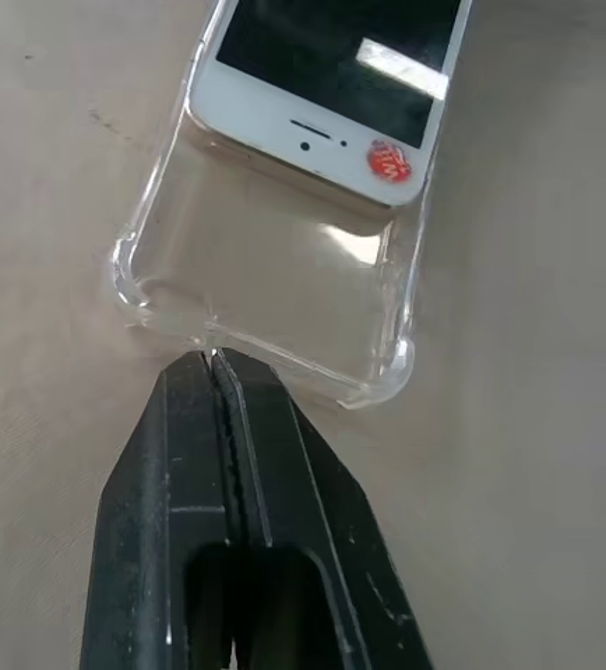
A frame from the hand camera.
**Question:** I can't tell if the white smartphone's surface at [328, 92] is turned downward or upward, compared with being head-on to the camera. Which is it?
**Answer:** Up.

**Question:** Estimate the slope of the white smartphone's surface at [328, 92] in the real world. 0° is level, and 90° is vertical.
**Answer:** 4°.

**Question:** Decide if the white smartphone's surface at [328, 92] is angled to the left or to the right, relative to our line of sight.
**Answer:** Right.

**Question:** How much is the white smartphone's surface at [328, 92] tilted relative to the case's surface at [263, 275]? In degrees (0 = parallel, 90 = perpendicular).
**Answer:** 3°.

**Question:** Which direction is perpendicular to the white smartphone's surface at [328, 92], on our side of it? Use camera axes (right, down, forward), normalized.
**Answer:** [0.37, -0.27, -0.89]

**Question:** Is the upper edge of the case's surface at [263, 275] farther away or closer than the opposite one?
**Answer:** Farther away.

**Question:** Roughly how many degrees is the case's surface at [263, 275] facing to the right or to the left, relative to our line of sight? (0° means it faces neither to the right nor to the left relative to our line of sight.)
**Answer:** Right by 21°.

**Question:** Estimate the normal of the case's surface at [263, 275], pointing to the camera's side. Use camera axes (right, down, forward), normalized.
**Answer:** [0.39, -0.30, -0.87]

